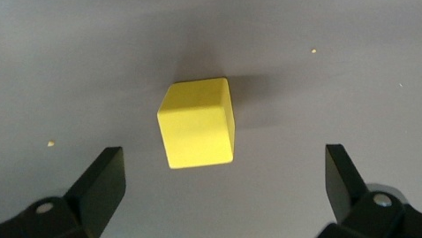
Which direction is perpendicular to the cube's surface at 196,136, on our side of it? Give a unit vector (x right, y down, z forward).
[-0.13, 0.51, -0.85]
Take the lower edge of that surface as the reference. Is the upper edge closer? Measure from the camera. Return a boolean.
True
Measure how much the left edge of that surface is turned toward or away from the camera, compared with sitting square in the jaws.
2 degrees away from the camera.
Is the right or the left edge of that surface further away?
The left edge.
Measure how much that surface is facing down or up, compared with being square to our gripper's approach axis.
9 degrees down.
